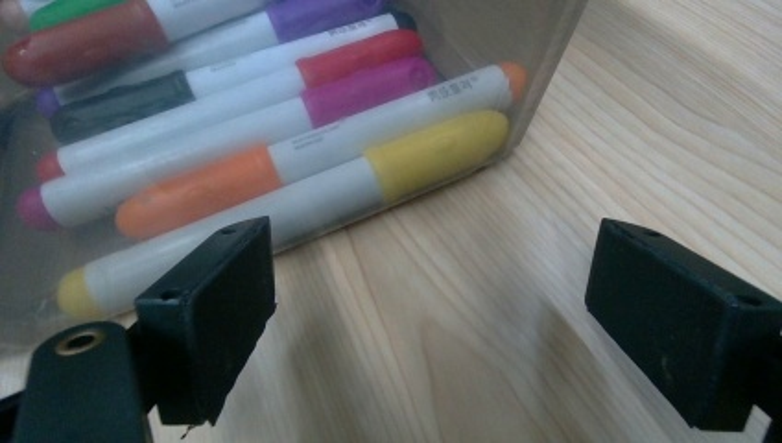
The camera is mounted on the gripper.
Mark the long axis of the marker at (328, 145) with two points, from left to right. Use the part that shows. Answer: (117, 226) and (523, 71)
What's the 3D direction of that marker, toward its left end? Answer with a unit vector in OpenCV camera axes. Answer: (-0.92, 0.38, -0.10)
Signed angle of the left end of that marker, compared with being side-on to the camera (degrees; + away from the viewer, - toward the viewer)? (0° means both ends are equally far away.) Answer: -2
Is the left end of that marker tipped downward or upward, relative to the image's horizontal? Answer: downward
